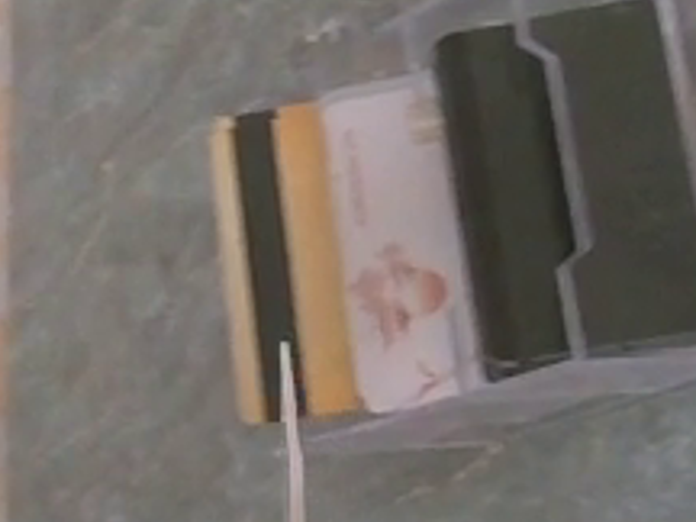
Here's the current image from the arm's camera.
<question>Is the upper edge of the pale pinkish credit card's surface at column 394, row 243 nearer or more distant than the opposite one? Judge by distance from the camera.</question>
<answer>more distant</answer>
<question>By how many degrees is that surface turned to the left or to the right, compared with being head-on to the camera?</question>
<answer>left by 16 deg</answer>
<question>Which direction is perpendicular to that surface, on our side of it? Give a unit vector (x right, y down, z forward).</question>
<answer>(-0.30, -0.26, -0.92)</answer>
